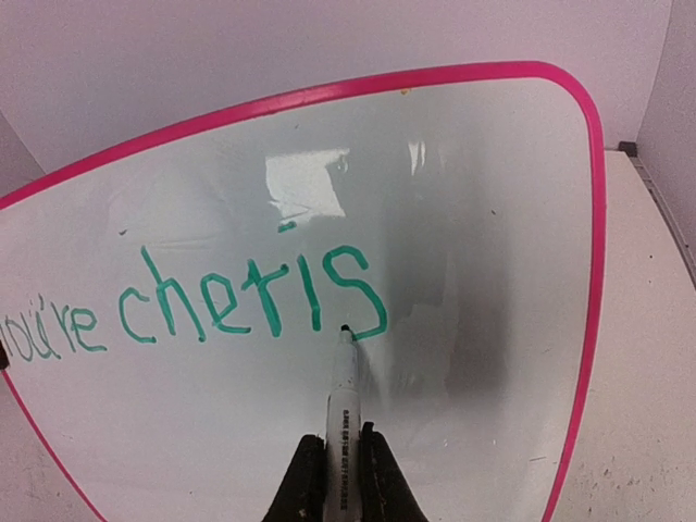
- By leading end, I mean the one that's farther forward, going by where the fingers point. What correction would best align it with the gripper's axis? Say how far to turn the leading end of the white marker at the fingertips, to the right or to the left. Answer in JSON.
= {"turn": "left", "degrees": 2}
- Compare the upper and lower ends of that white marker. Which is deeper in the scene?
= the upper end
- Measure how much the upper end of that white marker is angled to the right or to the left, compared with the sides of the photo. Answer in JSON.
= {"direction": "right", "degrees": 2}
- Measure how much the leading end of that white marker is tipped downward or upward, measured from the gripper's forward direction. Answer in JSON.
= {"direction": "down", "degrees": 8}
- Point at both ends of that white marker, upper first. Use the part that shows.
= (347, 325) and (341, 521)
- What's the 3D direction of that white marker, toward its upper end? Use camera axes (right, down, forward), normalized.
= (0.01, -0.32, 0.95)
